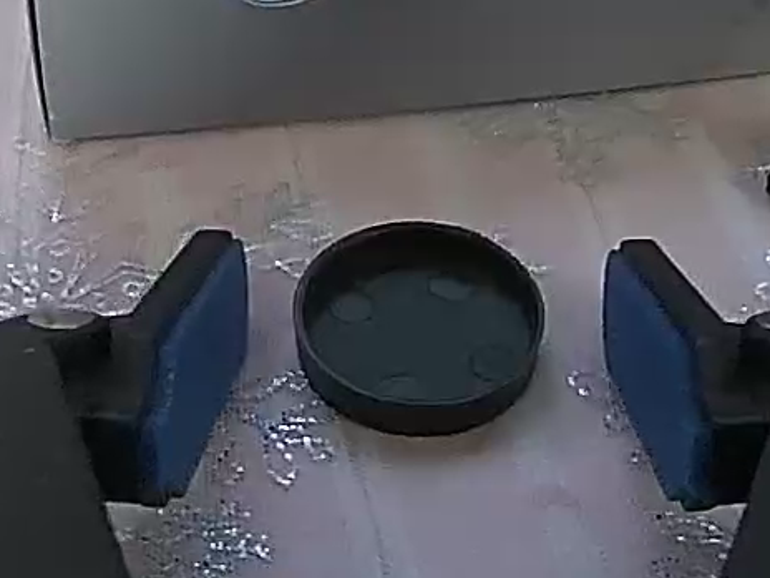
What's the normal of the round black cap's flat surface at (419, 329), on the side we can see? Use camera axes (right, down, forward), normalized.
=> (0.00, -0.68, -0.73)
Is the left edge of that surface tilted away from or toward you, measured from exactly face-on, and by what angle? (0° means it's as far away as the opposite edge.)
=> Toward by 1°.
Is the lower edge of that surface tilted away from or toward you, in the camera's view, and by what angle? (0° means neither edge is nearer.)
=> Toward by 41°.
